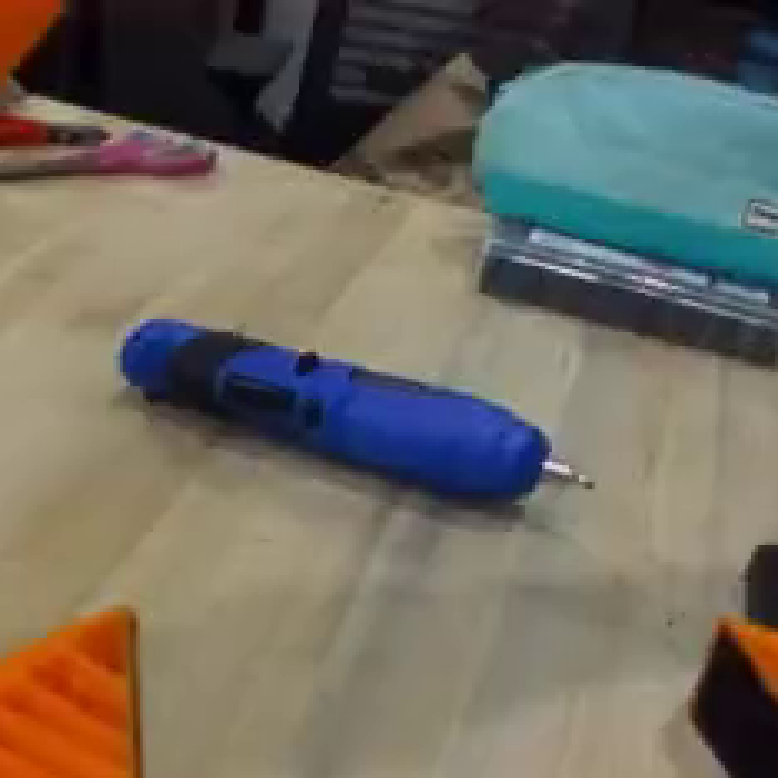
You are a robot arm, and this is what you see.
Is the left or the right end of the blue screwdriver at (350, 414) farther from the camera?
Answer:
the left end
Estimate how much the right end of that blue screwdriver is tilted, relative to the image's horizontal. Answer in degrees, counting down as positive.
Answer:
17
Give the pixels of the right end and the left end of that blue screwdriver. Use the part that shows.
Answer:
(588, 485) and (122, 346)
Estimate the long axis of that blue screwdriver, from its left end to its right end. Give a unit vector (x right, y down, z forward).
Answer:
(0.94, 0.29, -0.17)
